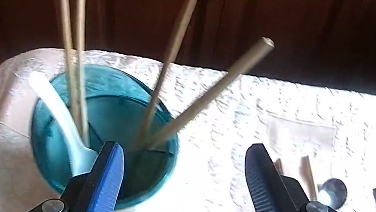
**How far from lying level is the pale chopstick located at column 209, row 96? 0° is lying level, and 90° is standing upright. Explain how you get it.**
Ends: right column 271, row 40; left column 145, row 151
Axis, left to right (right, down, forward): x=0.60, y=-0.54, z=-0.58
Up: x=0.10, y=-0.69, z=-0.72
Result: 59 degrees.

